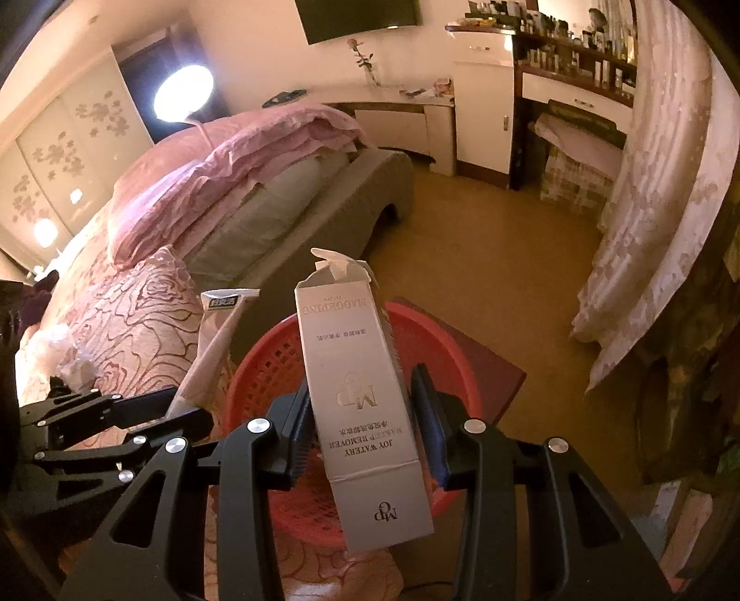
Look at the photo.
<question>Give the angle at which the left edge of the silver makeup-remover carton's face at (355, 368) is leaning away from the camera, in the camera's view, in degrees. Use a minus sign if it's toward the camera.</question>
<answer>-2</answer>
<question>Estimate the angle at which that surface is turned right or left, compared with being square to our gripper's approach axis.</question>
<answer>6 degrees right</answer>
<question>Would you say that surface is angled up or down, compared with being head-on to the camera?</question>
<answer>Up</answer>
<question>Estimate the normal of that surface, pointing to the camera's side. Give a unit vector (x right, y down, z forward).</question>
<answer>x=0.08, y=-0.50, z=-0.86</answer>
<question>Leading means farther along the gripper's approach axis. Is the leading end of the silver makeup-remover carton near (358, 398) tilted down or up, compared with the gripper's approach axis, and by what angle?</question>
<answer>48 degrees up</answer>
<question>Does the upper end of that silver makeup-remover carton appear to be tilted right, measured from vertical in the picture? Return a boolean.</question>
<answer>False</answer>
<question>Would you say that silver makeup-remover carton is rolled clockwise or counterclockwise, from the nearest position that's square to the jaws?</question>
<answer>Counterclockwise</answer>
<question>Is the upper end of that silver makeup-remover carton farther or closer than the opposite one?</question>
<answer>Farther</answer>
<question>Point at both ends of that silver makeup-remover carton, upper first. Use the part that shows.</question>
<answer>(325, 246) and (396, 546)</answer>
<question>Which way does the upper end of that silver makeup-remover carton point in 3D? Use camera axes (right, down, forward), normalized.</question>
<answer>x=-0.23, y=-0.86, z=0.45</answer>
